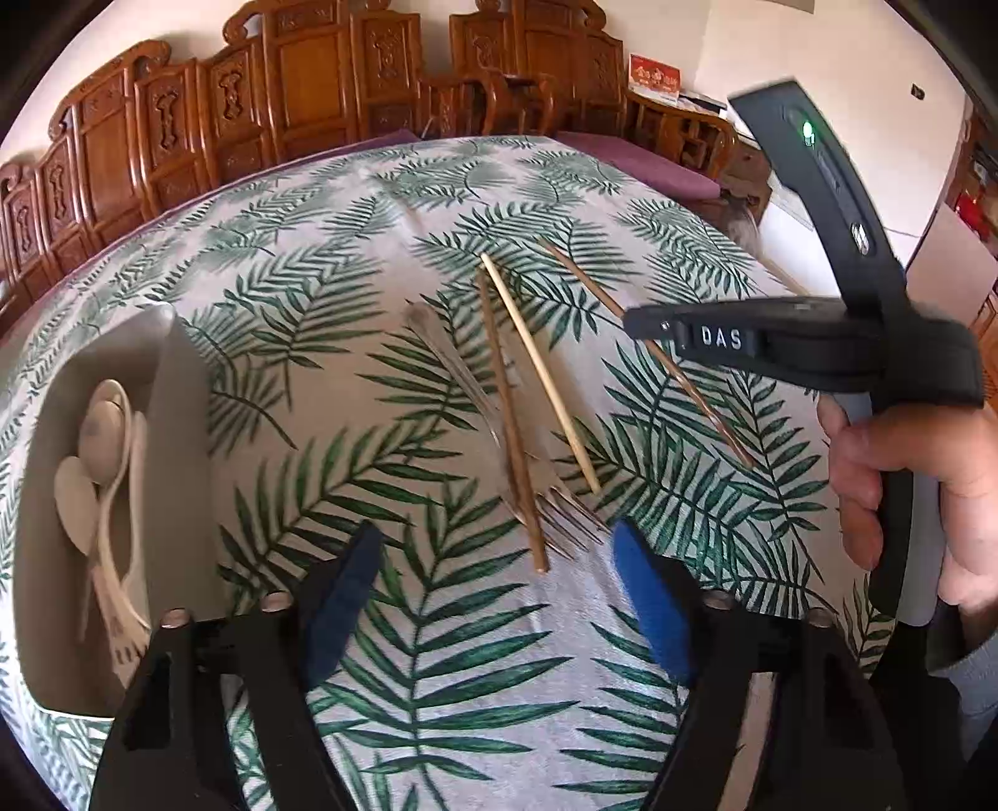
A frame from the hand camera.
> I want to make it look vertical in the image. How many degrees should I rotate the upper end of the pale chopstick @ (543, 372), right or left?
turn it 25 degrees right
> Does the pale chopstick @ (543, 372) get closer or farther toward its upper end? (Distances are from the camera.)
farther
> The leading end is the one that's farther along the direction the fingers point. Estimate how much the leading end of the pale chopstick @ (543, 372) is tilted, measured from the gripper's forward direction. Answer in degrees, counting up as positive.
42
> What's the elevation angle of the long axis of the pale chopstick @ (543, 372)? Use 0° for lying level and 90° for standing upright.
2 degrees
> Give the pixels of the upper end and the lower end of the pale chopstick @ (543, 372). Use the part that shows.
(483, 252) and (597, 493)
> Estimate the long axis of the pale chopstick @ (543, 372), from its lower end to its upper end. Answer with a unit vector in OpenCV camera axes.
[-0.29, -0.79, 0.55]
